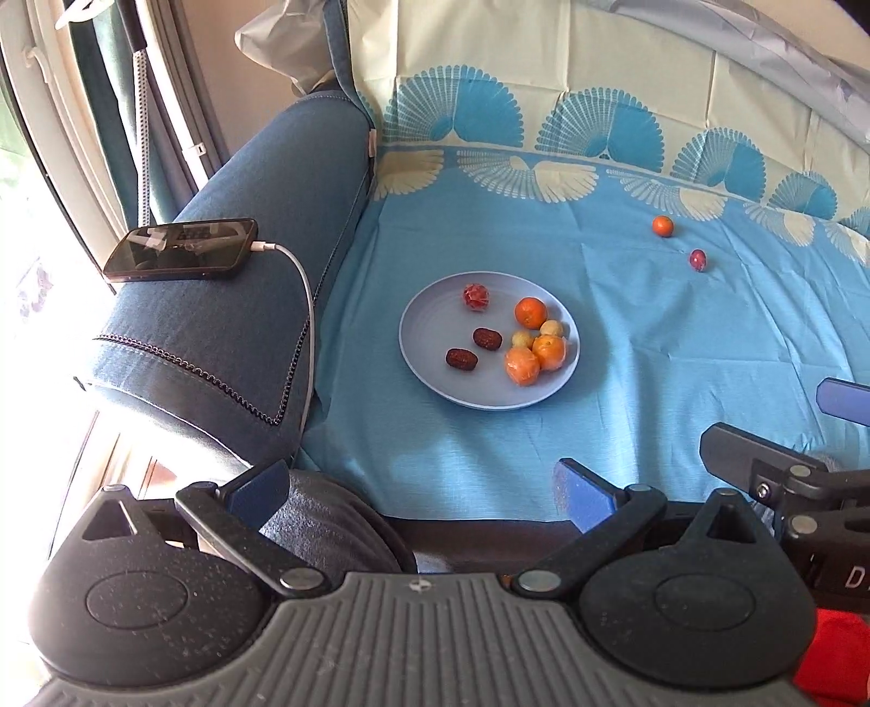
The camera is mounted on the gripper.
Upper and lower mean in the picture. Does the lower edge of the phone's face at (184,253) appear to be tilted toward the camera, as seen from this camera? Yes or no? yes
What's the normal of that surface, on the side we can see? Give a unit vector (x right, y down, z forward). [0.12, -0.58, -0.81]
